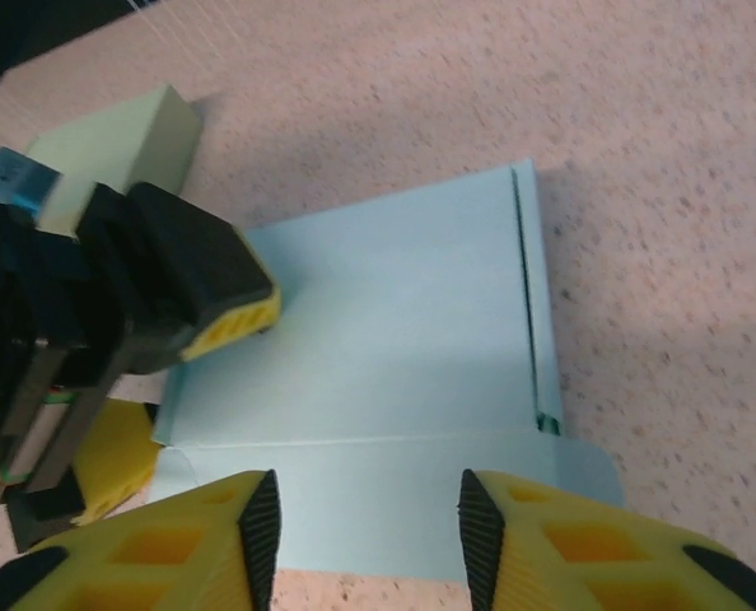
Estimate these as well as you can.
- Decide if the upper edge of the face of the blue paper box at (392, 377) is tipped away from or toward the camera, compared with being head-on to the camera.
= away
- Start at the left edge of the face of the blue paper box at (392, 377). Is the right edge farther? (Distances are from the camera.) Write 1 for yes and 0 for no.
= 0
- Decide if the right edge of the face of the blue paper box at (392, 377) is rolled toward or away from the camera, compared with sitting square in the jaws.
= toward
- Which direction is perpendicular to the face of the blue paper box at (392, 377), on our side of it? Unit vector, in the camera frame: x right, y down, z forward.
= (-0.36, -0.38, -0.85)
